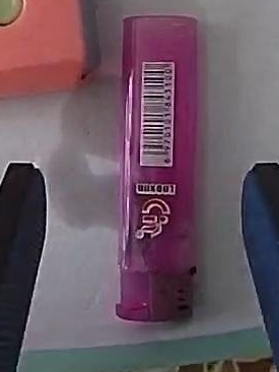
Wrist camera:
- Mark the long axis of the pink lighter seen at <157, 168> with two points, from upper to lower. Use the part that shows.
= <157, 15> and <157, 320>
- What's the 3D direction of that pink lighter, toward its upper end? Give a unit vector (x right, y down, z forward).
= x=0.00, y=-0.99, z=-0.13
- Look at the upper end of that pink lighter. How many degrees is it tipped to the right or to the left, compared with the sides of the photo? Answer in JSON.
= {"direction": "none", "degrees": 0}
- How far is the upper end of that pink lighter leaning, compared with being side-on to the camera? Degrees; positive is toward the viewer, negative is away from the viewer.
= 6
